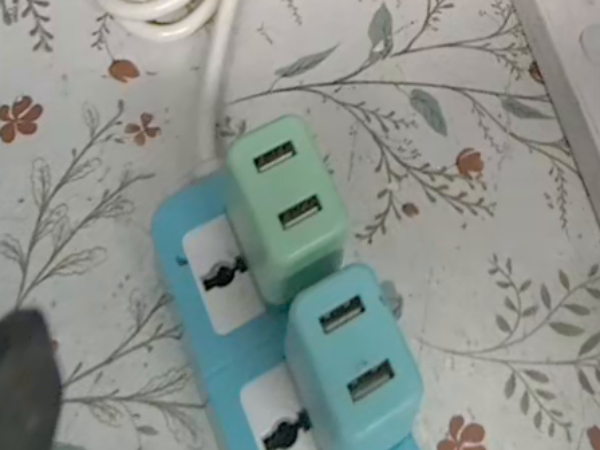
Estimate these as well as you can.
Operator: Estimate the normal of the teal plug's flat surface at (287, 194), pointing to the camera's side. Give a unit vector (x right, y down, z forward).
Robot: (0.02, -0.31, -0.95)
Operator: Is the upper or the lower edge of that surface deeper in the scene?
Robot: The upper edge
